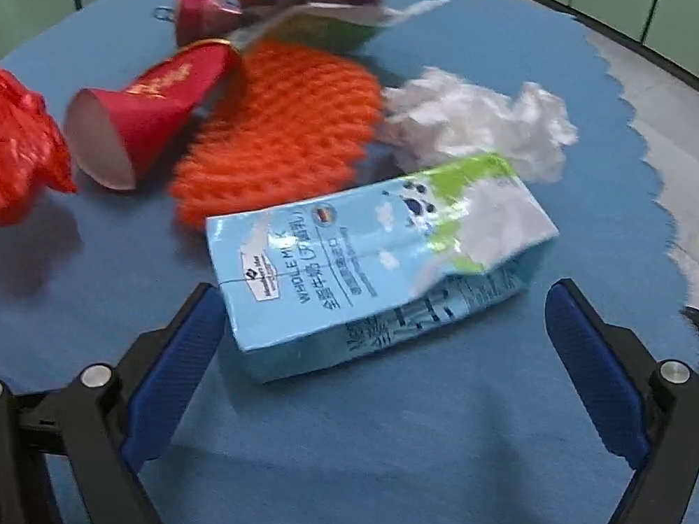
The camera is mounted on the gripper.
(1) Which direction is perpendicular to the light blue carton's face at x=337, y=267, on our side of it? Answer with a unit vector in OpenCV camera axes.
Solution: x=0.11, y=-0.47, z=-0.87
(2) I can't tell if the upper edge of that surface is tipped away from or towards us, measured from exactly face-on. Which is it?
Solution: away
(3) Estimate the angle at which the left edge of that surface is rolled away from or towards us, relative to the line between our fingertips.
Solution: 10° towards
